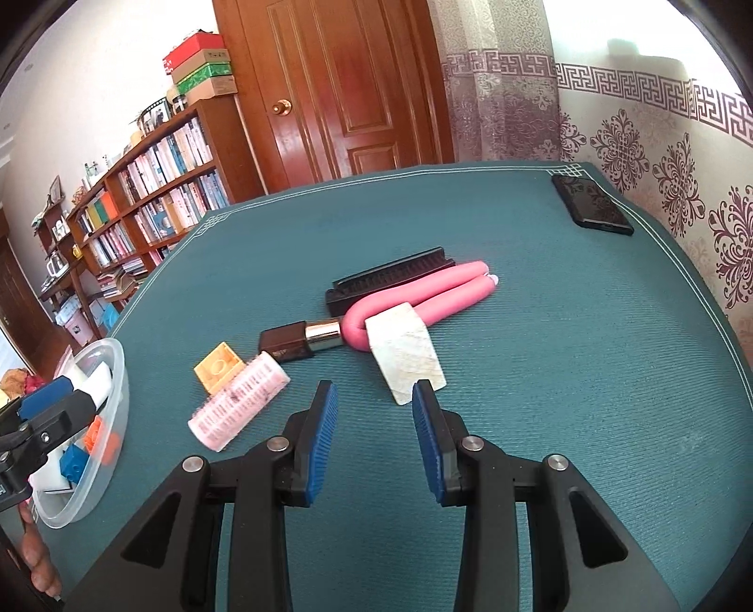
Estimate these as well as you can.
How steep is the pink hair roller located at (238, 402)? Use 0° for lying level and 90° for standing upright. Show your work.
Ends: left (199, 441); right (278, 363)
Axis, right to left (right, down, forward): [-0.62, 0.61, -0.49]
Up: [-0.20, -0.72, -0.67]
Result: 1 deg
